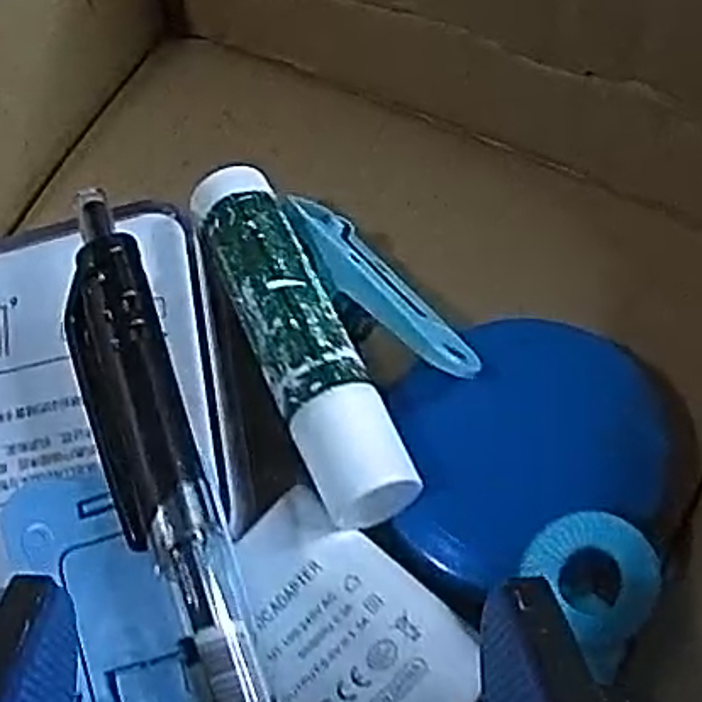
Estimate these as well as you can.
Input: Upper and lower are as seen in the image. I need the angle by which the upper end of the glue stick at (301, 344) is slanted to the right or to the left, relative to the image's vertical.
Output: left by 26°
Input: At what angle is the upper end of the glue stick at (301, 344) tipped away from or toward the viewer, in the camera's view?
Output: away by 30°
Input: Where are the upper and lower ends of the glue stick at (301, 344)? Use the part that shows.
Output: (217, 170) and (384, 519)
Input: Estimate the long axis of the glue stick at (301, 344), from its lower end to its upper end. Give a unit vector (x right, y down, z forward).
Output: (-0.40, -0.79, 0.47)
